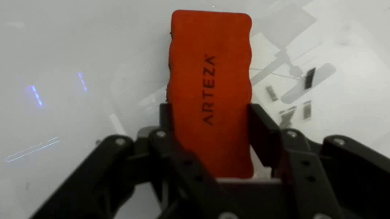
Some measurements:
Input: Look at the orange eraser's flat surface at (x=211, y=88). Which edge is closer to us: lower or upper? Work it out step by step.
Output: Normal (right, down, forward): x=0.16, y=-0.13, z=-0.98
Result: the lower edge
